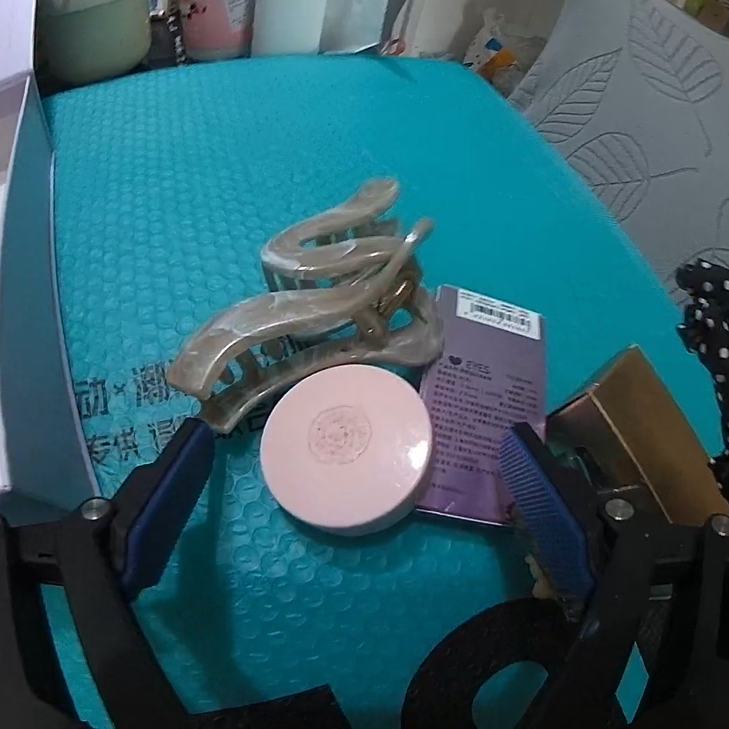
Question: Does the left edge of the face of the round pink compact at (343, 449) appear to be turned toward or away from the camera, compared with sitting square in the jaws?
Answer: away

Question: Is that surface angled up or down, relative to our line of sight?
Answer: up

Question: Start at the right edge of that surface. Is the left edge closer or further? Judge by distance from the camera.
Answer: further

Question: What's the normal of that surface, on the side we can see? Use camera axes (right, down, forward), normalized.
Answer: [-0.19, -0.44, -0.88]

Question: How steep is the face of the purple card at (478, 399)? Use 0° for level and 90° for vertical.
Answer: 1 deg

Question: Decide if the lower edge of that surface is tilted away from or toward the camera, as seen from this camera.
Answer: toward

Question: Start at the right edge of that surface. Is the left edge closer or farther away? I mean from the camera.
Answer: closer

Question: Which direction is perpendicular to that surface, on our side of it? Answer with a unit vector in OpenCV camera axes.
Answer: [0.19, -0.44, -0.88]

